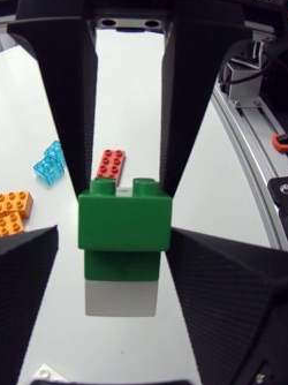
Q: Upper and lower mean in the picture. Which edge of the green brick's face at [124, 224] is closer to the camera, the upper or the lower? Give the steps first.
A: Normal (right, down, forward): x=0.10, y=0.13, z=-0.99
Result: Upper.
